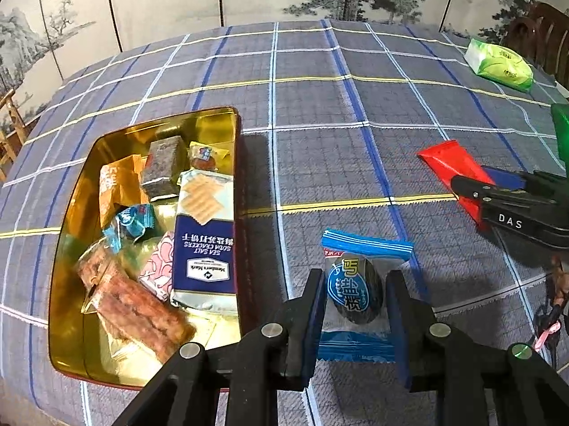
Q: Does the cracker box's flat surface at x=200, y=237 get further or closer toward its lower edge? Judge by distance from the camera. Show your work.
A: Normal (right, down, forward): (0.34, -0.58, -0.74)
Result: closer
